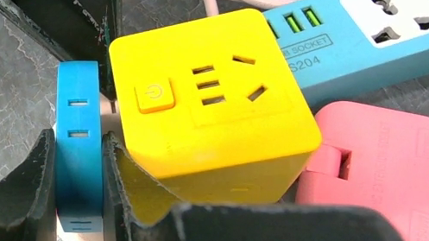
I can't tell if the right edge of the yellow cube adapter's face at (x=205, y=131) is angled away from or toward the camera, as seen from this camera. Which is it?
Away.
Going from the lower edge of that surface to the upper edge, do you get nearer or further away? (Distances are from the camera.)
Further away.
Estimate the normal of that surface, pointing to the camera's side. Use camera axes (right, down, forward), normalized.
[0.16, -0.35, -0.92]
